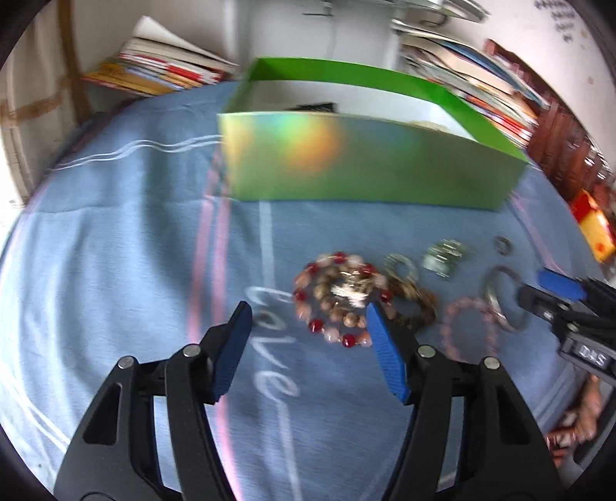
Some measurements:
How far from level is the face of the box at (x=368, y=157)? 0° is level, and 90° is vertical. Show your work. Normal (right, down, forward): [0.07, 0.84, -0.53]
Up: [0.08, -0.55, -0.83]
Result: 89 degrees.
